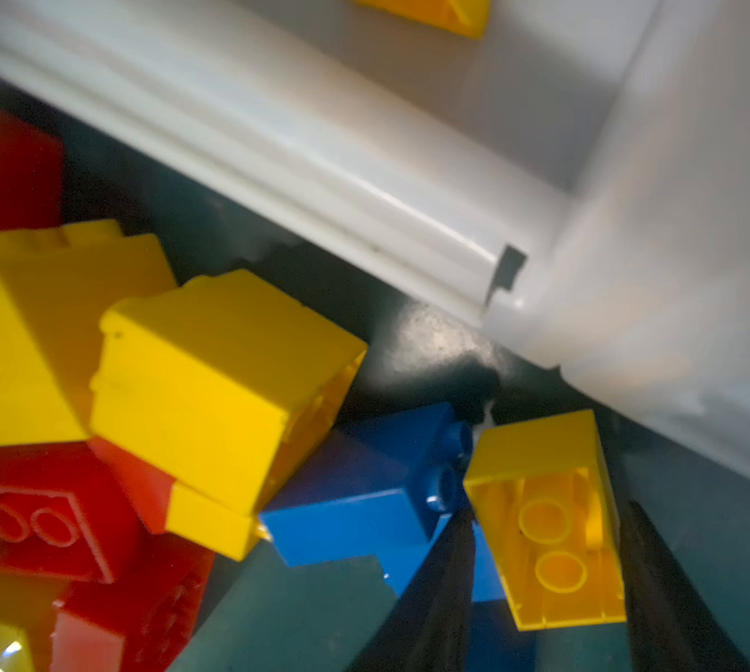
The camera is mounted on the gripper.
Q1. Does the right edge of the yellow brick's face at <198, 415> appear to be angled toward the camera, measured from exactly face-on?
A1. Yes

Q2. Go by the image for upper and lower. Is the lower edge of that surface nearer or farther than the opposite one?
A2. Farther

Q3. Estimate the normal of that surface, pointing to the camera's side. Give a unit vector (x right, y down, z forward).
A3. [-0.45, 0.37, -0.82]

